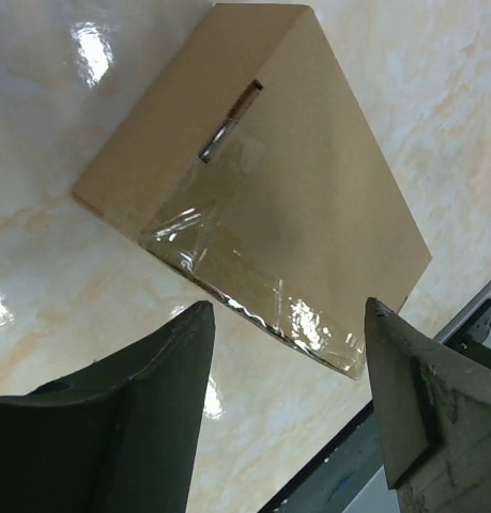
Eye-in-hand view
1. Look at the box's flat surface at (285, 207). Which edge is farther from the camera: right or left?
Right.
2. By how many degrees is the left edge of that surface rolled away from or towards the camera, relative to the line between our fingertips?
43 degrees towards.
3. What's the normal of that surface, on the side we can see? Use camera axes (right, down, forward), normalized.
(0.61, 0.36, -0.71)
